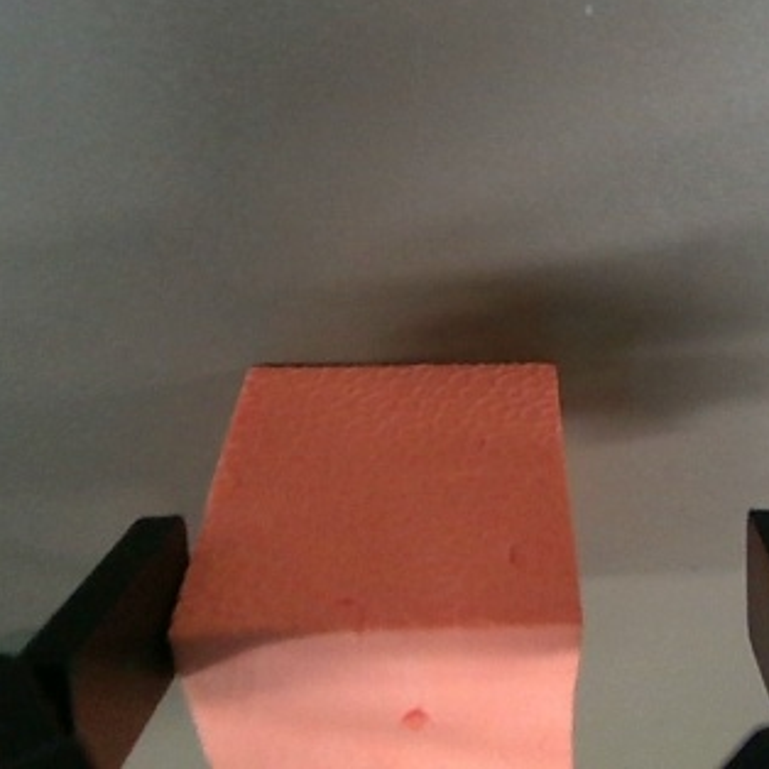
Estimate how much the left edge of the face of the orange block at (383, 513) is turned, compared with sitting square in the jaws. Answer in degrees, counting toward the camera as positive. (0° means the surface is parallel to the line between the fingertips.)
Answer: 1
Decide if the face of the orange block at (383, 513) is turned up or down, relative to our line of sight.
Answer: Up.
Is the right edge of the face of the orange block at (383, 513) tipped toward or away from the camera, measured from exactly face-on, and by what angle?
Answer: Toward by 7°.
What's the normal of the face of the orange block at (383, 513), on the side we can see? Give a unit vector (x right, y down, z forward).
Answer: (-0.09, -0.76, -0.65)
